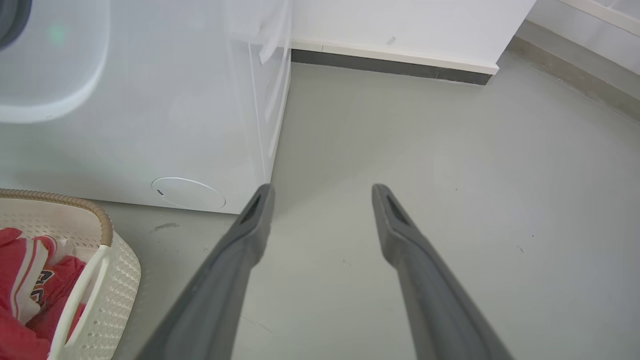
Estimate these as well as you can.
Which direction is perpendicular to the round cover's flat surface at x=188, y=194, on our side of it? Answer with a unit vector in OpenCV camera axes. (-0.04, 0.83, -0.55)
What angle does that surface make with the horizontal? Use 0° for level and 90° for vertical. 88°
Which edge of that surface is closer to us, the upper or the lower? upper
